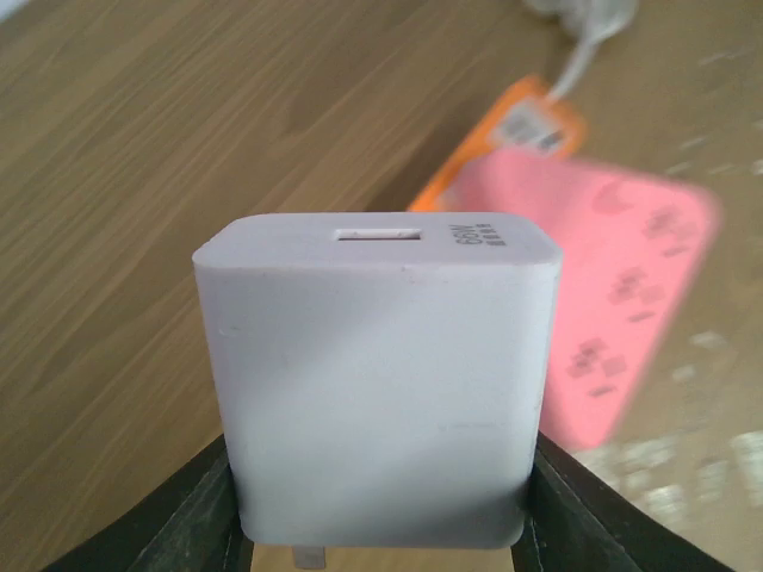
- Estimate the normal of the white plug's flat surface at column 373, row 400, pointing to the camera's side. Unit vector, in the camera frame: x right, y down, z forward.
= x=-0.03, y=0.34, z=-0.94
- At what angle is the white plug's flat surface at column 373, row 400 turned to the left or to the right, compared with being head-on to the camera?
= 3 degrees to the left.
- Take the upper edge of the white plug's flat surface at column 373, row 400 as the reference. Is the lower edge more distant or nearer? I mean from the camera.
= More distant.
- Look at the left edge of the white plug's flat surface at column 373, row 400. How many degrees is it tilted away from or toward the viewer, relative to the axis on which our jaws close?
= 2 degrees away from the viewer.
